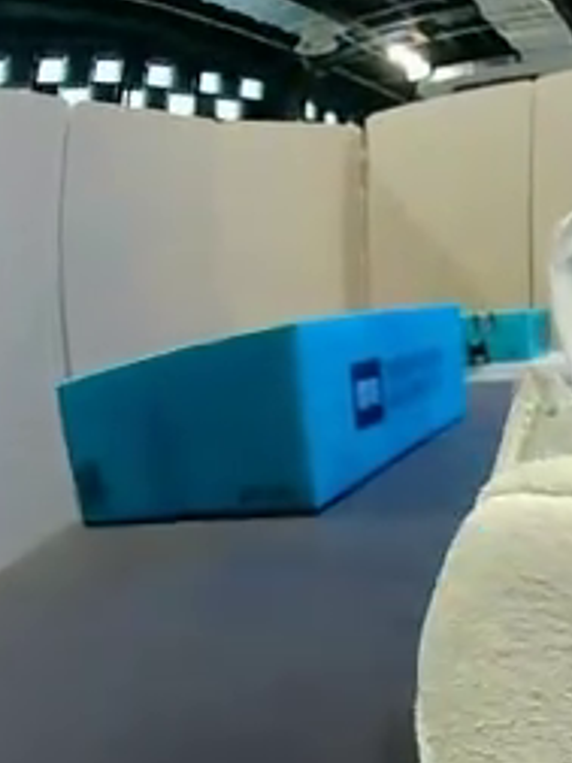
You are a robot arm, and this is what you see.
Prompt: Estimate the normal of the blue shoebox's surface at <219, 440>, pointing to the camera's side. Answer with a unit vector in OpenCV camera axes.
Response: (-0.53, 0.19, -0.83)

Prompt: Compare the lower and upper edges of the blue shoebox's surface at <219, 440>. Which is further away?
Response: Lower.

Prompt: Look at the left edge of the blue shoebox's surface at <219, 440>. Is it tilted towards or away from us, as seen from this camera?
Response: Away.

